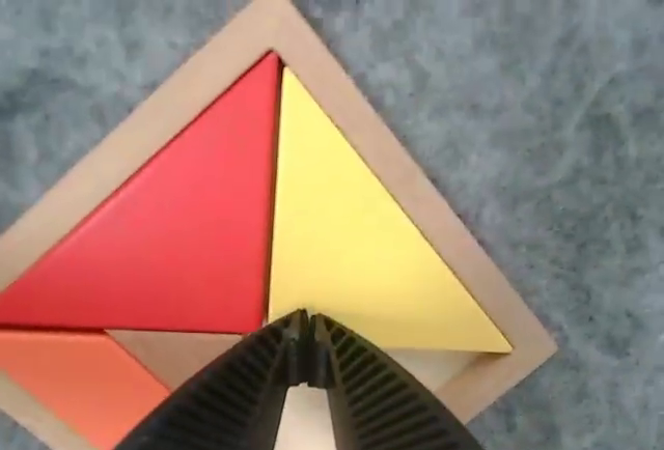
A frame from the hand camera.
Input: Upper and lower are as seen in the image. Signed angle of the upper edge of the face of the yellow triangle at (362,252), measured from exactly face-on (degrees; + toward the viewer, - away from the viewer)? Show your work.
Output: Normal (right, down, forward): (0.04, 0.24, -0.97)
Result: 17
